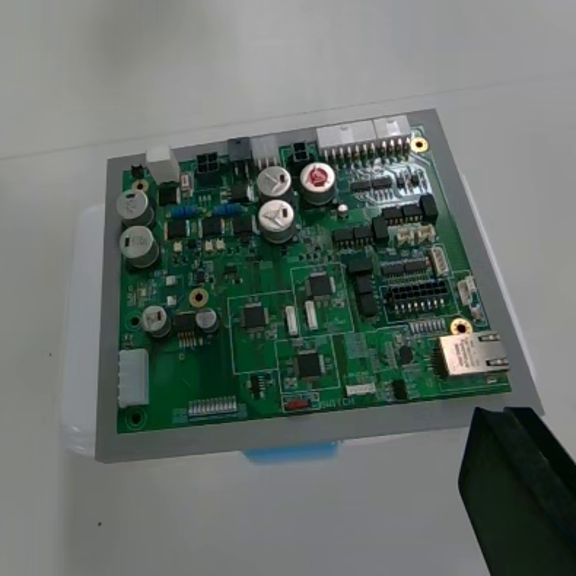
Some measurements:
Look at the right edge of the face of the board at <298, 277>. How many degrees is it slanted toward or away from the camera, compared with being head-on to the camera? toward the camera by 3 degrees
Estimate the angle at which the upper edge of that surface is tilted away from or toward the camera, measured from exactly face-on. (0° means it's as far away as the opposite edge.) away from the camera by 20 degrees
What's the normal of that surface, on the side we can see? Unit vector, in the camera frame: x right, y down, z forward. x=-0.06, y=-0.32, z=-0.94
